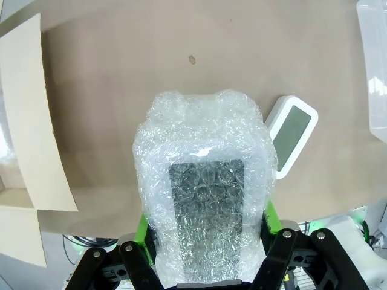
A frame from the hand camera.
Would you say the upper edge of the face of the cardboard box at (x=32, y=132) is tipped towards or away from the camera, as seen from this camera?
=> Towards.
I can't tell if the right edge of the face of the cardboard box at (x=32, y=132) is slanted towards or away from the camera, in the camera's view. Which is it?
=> Towards.
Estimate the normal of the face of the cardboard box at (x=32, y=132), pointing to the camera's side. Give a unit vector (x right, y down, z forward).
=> [-0.07, 0.27, -0.96]
